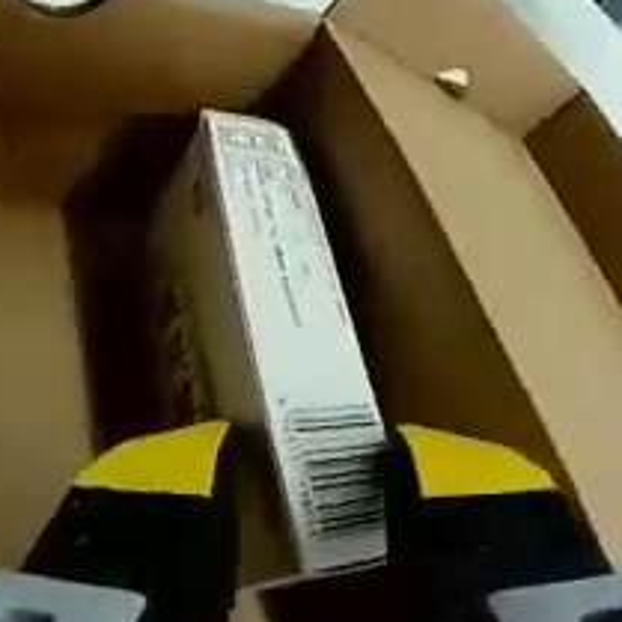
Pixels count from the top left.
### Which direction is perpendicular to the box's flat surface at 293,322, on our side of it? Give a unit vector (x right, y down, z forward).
x=0.43, y=-0.46, z=-0.77

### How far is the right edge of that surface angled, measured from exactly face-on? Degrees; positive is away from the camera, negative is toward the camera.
27

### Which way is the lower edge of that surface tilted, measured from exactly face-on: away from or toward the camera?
toward

